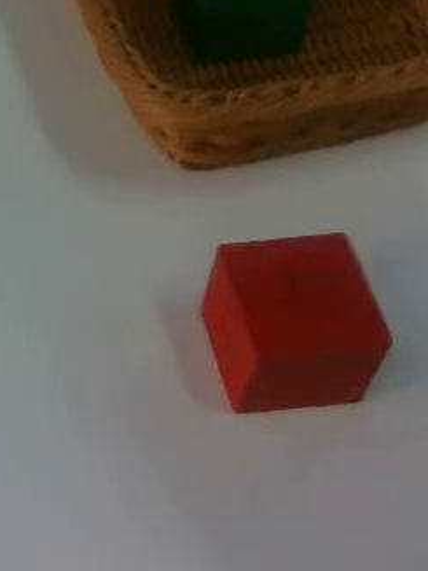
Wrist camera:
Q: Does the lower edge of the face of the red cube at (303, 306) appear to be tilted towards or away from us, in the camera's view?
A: Towards
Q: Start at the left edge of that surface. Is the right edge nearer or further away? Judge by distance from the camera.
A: Further away
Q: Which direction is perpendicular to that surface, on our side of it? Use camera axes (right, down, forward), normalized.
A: (0.16, -0.54, -0.83)
